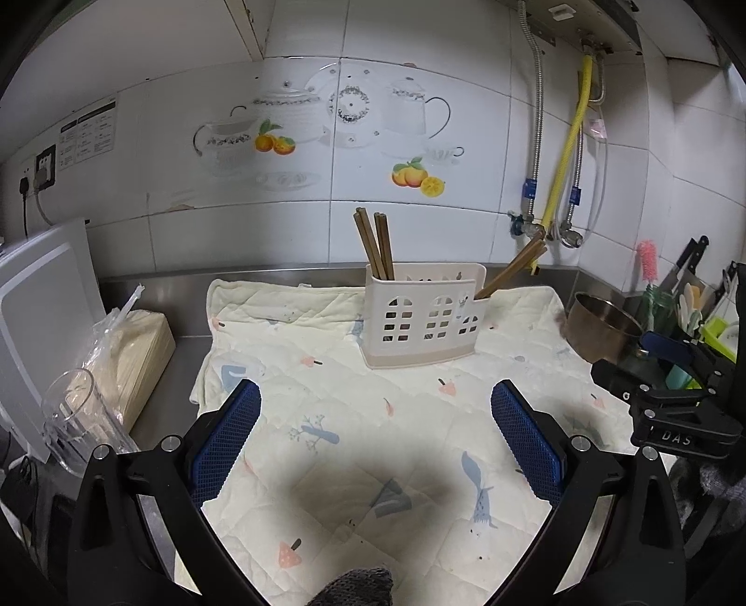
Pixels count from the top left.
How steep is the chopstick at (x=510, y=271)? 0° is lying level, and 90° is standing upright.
57 deg

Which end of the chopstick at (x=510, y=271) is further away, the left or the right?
left

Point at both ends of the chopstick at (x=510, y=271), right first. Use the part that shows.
(x=544, y=240) and (x=475, y=301)

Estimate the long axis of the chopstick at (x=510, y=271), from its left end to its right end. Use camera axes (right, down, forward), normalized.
(0.53, -0.58, -0.62)

